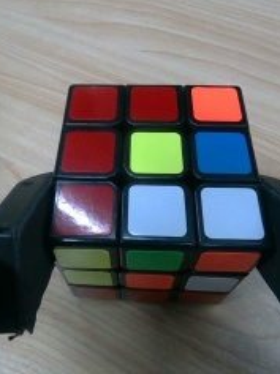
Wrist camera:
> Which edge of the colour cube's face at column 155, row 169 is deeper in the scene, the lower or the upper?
upper
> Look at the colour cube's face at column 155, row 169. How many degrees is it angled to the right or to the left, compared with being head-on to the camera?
3 deg right
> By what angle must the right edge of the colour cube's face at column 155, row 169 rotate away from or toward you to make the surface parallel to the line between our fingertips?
turn it 4 deg away from me
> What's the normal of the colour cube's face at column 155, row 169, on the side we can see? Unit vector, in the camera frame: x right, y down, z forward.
x=0.00, y=-0.49, z=-0.87
